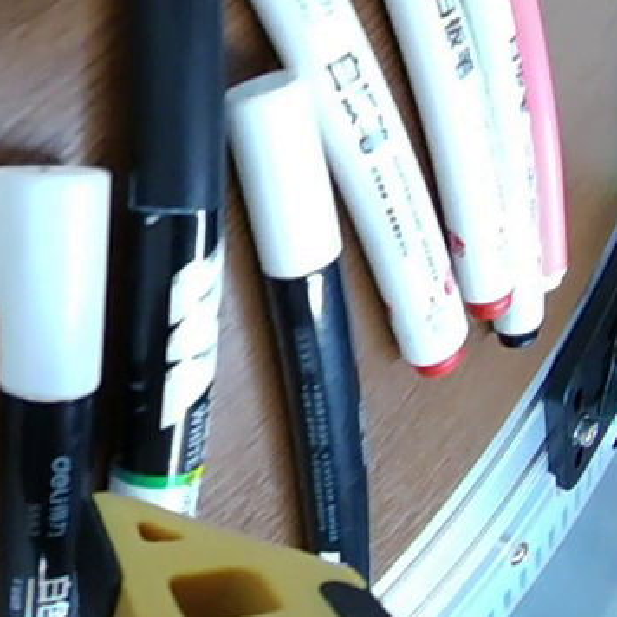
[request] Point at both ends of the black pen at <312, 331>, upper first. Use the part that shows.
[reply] <260, 76> and <335, 584>
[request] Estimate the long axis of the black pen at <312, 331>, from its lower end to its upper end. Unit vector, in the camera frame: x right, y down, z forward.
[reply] [-0.16, -0.86, -0.48]
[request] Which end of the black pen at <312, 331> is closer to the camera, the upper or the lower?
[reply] Upper.
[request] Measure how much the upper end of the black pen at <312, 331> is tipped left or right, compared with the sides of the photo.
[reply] Left by 8°.
